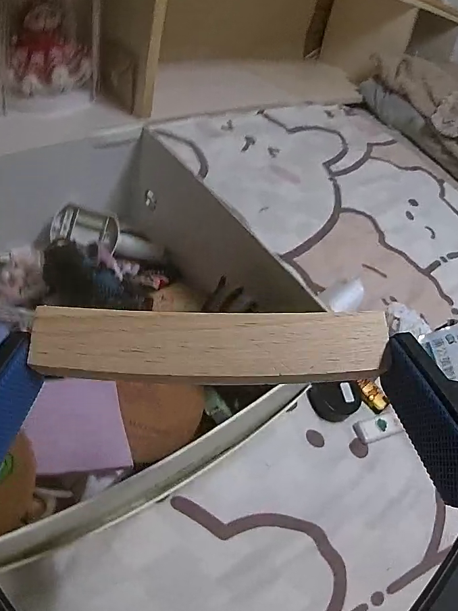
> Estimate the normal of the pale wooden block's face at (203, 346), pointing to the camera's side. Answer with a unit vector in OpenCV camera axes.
x=0.08, y=-0.30, z=-0.95
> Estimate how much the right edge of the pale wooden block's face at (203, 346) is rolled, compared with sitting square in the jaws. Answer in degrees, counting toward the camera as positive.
-3
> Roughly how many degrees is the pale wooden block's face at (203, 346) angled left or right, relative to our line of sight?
right by 2 deg
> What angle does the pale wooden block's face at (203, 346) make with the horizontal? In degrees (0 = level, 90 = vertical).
23 deg
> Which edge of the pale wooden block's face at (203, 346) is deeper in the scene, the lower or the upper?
the upper edge
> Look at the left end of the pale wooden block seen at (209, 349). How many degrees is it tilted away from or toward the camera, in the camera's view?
toward the camera by 3 deg
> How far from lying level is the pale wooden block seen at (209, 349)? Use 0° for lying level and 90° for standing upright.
12 deg
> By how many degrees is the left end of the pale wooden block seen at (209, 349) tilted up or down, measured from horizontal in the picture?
up by 1 deg
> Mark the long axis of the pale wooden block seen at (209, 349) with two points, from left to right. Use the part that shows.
(31, 337) and (388, 346)
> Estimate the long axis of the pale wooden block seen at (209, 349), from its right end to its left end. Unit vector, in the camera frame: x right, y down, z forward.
x=-1.00, y=-0.02, z=-0.08
